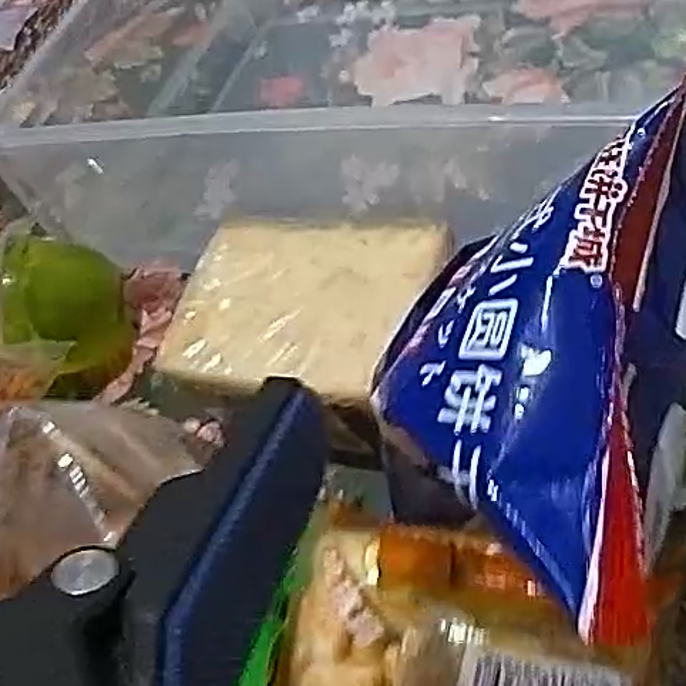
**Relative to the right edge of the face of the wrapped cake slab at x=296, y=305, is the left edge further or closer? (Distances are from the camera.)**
Further.

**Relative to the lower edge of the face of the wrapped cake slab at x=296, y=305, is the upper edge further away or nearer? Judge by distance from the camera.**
Further away.

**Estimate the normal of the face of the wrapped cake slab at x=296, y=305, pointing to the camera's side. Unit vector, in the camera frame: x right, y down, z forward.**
[-0.38, -0.58, -0.72]

